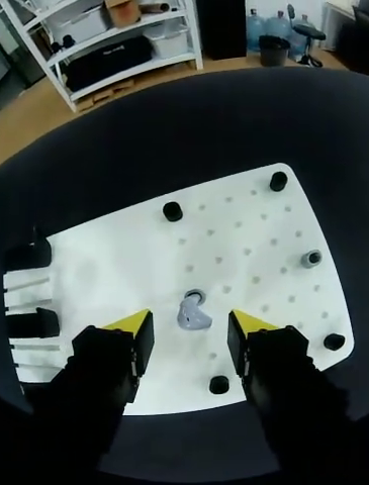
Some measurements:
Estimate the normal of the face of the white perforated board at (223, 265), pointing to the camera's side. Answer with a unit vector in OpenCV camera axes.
(-0.17, -0.27, -0.95)
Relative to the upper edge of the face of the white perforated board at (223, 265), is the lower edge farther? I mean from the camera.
no
